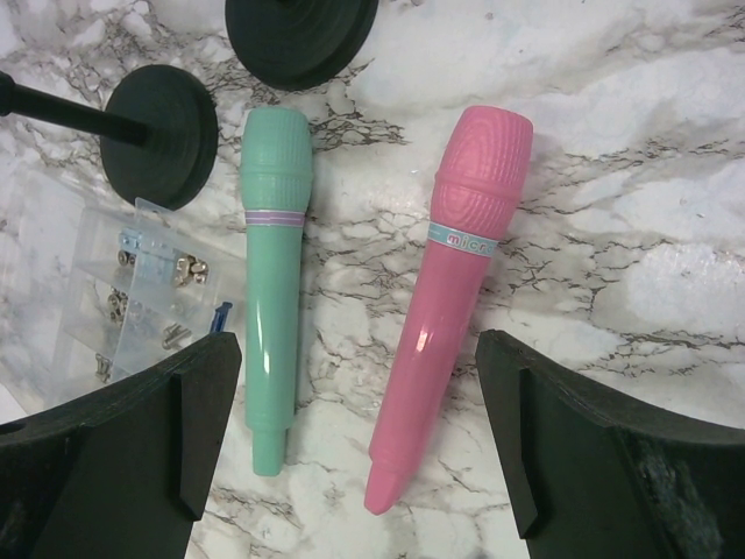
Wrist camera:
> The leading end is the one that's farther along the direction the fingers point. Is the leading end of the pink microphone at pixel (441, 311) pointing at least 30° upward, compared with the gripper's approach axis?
Yes
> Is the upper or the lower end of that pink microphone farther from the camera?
The lower end
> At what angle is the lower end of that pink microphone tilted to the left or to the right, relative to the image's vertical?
To the left by 17°
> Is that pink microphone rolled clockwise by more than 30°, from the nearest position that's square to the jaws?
No
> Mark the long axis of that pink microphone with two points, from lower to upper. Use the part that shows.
(378, 515) and (501, 109)
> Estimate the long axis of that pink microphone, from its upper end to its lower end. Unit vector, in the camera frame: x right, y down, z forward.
x=-0.24, y=0.94, z=0.23
